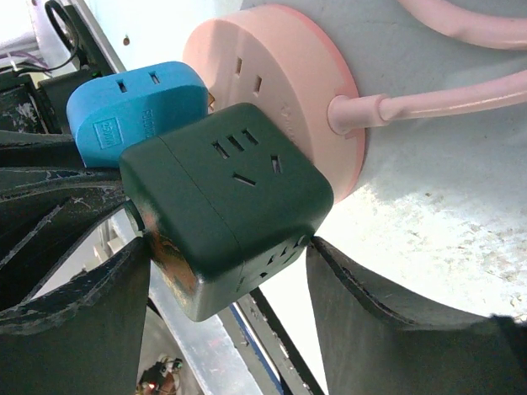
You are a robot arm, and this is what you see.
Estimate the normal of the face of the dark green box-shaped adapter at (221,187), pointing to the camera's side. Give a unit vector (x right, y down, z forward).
(0.19, -0.51, -0.84)
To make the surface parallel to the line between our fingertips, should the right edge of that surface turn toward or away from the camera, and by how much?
turn it toward the camera by 8°
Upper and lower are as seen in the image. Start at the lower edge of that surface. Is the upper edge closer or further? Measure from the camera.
further
